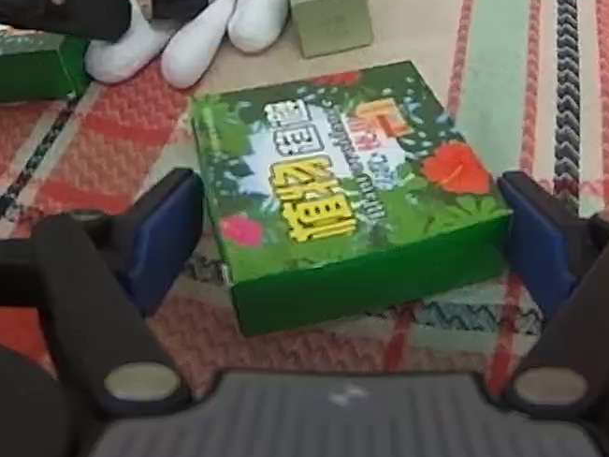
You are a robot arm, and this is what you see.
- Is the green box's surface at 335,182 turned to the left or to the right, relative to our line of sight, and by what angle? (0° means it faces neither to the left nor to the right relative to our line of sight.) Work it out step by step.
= Normal (right, down, forward): x=-0.09, y=-0.66, z=-0.75
Result: 5° left
